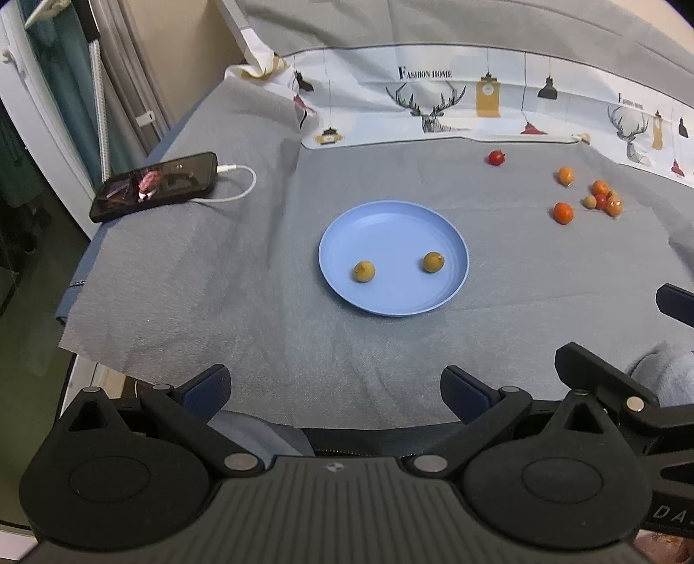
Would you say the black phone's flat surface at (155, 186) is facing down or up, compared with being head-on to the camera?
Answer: Up
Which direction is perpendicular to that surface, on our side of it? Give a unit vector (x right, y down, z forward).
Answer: (0.07, -0.55, -0.83)
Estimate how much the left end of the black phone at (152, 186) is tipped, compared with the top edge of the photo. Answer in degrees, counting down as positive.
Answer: 16
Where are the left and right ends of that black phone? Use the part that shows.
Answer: (87, 207) and (219, 169)
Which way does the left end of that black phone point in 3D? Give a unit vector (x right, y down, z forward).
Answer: (-0.96, 0.19, -0.22)
